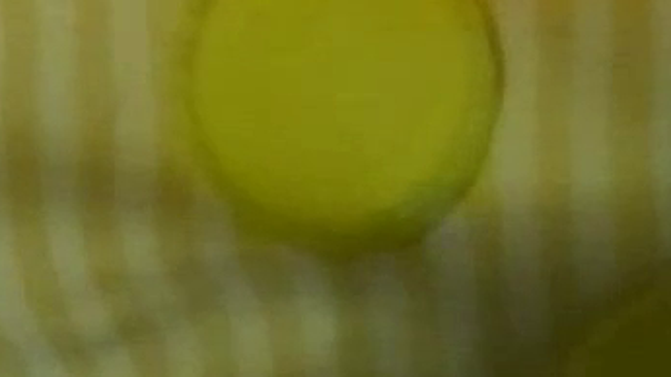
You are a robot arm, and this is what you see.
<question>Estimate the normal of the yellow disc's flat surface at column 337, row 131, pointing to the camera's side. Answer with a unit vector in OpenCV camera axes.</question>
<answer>[-0.22, -0.22, -0.95]</answer>
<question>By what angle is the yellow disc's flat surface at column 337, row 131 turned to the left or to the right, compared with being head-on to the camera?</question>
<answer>To the left by 13°</answer>
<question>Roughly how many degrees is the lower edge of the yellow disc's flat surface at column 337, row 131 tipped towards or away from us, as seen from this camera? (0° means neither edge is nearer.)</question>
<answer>Towards us by 15°</answer>
